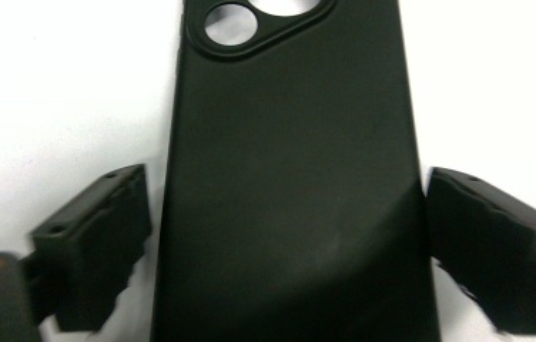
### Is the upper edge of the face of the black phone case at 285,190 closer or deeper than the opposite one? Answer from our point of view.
deeper

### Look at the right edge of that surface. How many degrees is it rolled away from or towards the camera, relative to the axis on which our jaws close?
1 deg towards

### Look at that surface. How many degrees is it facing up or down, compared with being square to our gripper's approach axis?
29 deg up

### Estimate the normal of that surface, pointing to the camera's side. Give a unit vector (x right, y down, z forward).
x=0.02, y=-0.20, z=-0.98

